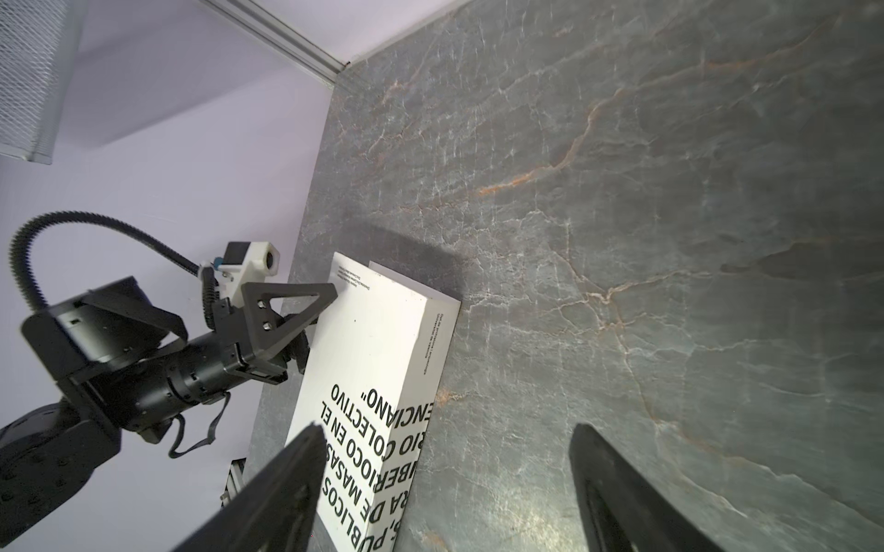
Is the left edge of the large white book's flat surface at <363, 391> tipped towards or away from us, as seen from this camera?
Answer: Away.
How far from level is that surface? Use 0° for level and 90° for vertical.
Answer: 4°.
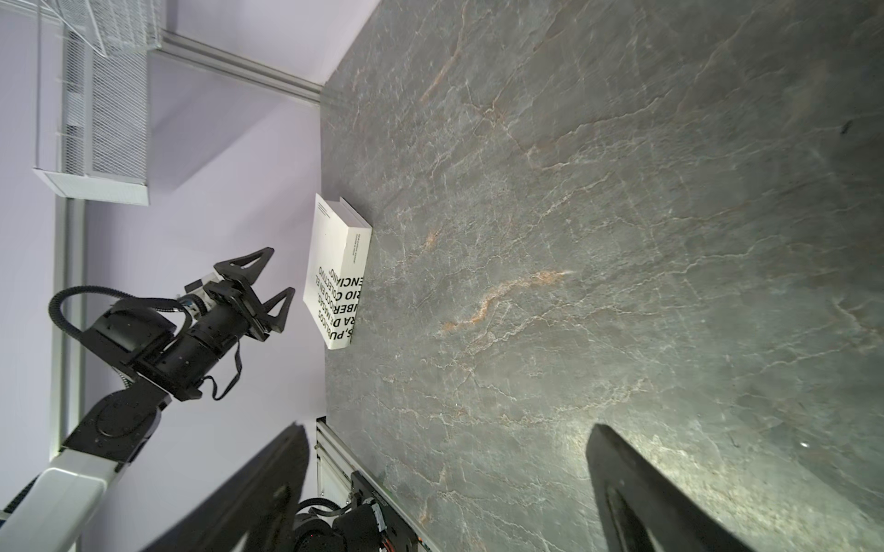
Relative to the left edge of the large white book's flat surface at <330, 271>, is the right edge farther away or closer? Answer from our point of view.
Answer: Closer.
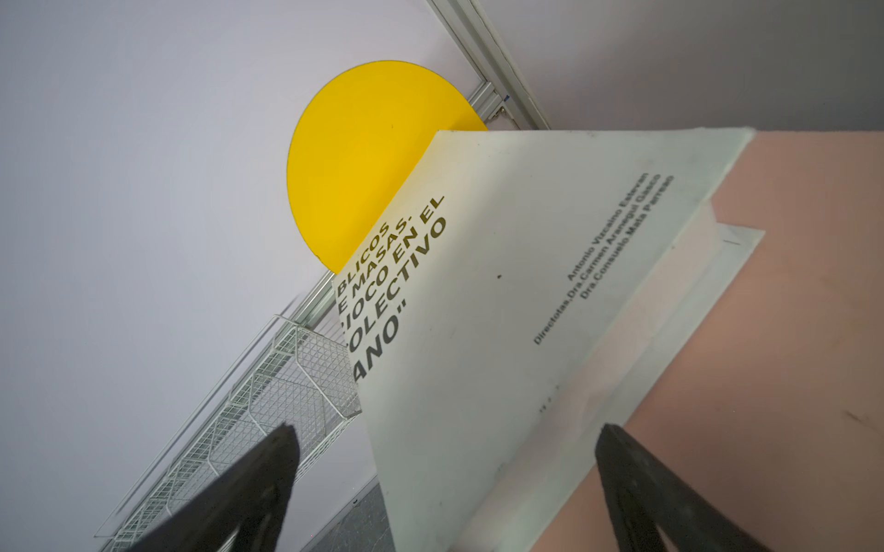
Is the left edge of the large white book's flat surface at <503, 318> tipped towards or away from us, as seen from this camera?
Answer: Away.
